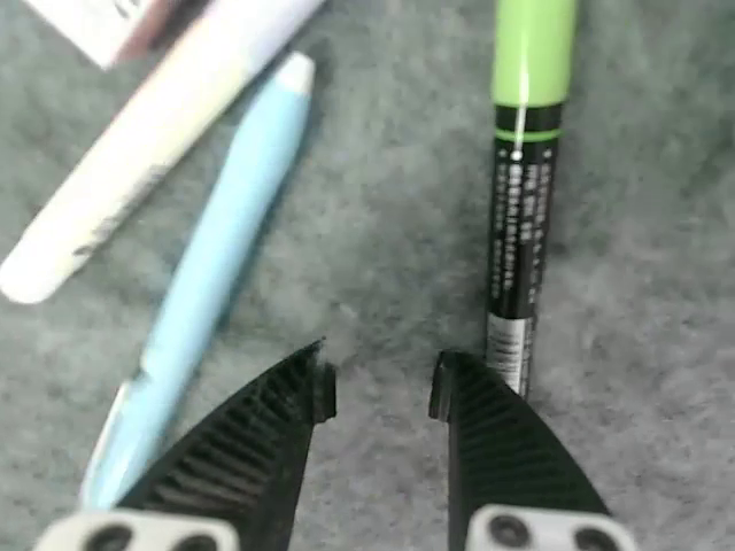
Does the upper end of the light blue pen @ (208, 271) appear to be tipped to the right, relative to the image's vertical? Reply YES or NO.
YES
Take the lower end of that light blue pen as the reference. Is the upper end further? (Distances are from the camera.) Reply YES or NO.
NO
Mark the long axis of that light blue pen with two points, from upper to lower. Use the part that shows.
(303, 54) and (100, 512)
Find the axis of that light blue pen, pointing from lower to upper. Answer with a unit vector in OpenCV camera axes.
x=0.47, y=-0.79, z=-0.40
